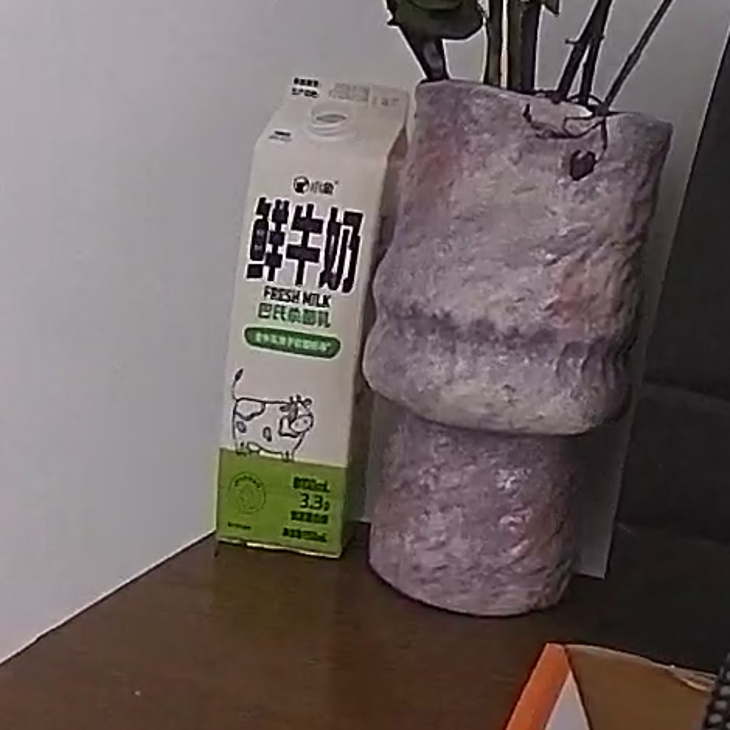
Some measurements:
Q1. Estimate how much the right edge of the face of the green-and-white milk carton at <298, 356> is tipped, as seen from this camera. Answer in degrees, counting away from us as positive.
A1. -15

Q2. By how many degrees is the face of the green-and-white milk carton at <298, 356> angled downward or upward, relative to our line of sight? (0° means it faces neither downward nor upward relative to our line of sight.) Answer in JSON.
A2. {"direction": "down", "degrees": 9}

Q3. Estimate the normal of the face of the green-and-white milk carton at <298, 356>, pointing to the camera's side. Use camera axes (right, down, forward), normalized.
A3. [-0.20, 0.17, -0.97]

